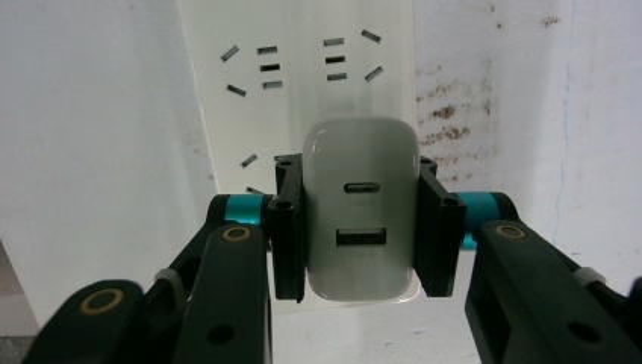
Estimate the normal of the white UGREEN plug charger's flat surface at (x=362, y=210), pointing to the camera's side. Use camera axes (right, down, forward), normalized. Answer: x=-0.01, y=0.25, z=-0.97
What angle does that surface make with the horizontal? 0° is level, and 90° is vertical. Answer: 3 deg.
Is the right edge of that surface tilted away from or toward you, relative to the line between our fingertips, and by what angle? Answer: 1 deg toward.
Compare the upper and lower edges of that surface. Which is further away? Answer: Lower.
